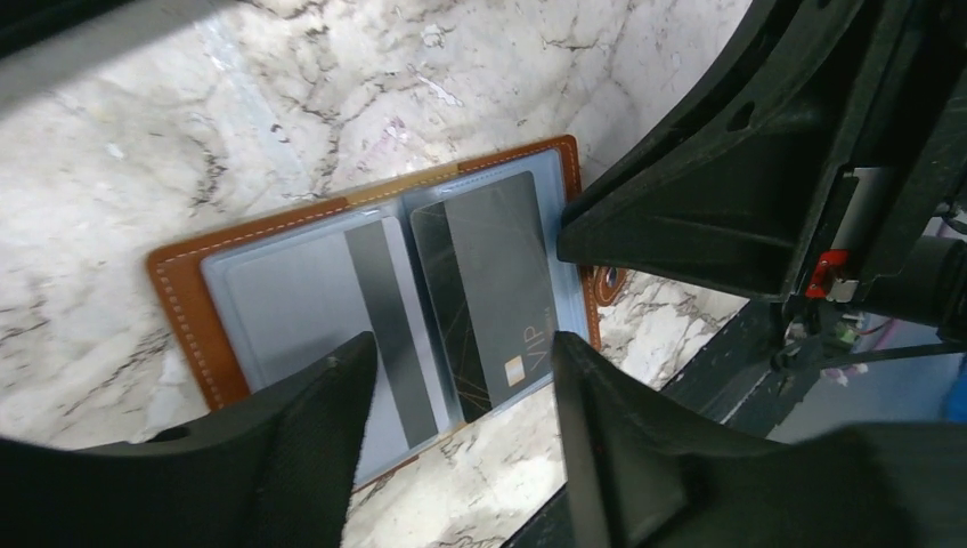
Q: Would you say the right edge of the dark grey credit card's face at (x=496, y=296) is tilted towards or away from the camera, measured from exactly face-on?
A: Away.
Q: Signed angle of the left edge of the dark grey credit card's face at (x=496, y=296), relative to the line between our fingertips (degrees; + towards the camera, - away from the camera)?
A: 34
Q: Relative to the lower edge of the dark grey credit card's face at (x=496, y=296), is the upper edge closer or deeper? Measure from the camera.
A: Closer.
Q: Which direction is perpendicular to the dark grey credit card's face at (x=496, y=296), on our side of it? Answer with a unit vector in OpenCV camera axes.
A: [0.56, 0.16, -0.81]
